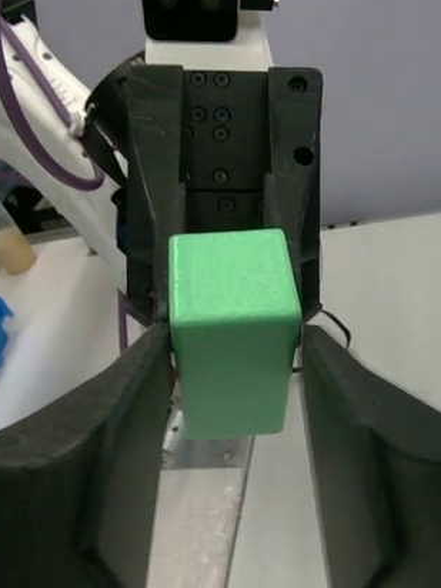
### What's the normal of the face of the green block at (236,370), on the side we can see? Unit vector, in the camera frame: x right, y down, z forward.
[0.05, 0.64, -0.76]

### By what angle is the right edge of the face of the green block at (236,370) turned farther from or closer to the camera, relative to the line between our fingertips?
farther by 5°

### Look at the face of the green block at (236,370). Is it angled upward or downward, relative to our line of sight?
down

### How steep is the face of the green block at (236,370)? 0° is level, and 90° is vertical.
89°

